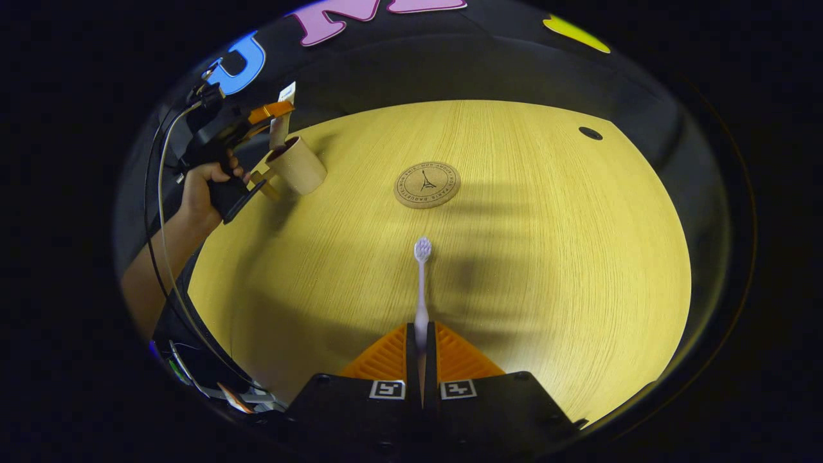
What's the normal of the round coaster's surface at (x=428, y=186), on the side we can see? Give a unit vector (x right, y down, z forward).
(-0.27, -0.47, -0.84)

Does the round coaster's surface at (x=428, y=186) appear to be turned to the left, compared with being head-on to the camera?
yes

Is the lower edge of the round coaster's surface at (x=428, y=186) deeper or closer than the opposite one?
closer

